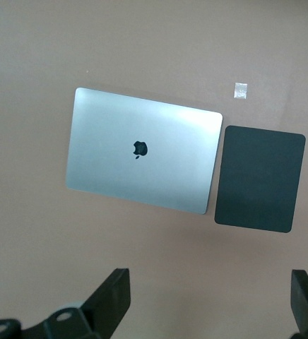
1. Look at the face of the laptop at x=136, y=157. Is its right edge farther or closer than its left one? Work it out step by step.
Normal (right, down, forward): x=-0.32, y=0.13, z=-0.94
Result: Closer
